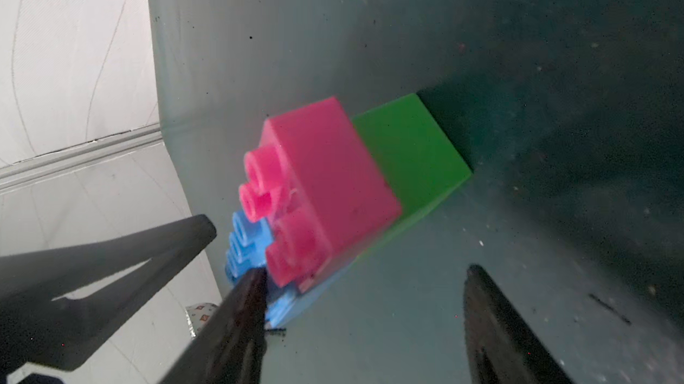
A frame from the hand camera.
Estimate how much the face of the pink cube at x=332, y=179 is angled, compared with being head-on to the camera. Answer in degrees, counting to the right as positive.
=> 13
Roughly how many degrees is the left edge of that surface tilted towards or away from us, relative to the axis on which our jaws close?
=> 15 degrees towards.
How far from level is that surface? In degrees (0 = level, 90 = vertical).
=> 85 degrees.
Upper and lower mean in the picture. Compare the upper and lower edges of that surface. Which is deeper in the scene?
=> Upper.
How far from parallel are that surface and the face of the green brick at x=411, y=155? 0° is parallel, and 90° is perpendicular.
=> 2 degrees.
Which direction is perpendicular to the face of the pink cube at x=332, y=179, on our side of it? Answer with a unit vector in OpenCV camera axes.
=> x=0.22, y=-0.36, z=-0.91
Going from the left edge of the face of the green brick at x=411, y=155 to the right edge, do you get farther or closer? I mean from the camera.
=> Farther.
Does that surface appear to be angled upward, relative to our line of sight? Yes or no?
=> Yes.
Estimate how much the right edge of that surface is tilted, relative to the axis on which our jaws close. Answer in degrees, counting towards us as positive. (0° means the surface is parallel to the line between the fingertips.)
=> -14
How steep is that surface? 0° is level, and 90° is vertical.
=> 83 degrees.
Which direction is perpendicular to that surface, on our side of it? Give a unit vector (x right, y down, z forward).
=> x=0.20, y=-0.34, z=-0.92
